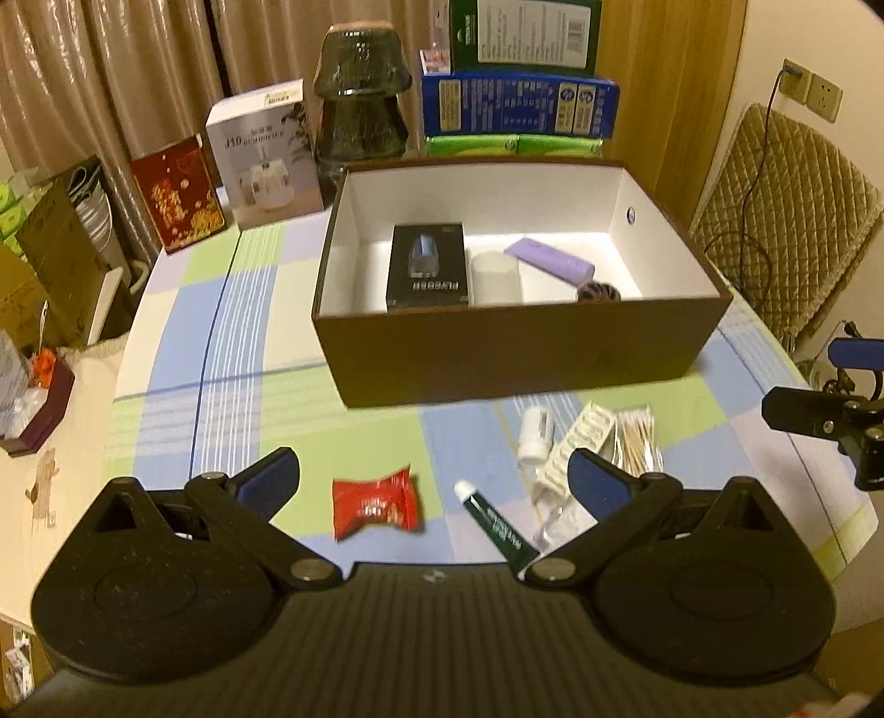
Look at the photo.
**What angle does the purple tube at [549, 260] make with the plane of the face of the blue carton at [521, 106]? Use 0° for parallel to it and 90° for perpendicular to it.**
51 degrees

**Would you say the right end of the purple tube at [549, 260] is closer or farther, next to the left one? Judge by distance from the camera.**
closer

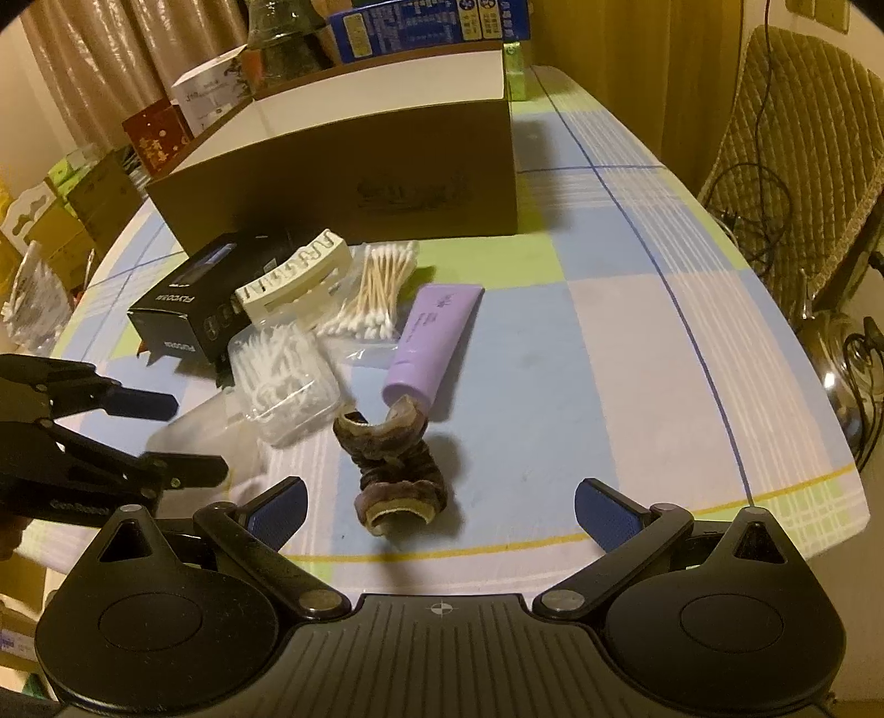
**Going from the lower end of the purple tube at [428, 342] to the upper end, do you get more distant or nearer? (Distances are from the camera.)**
more distant

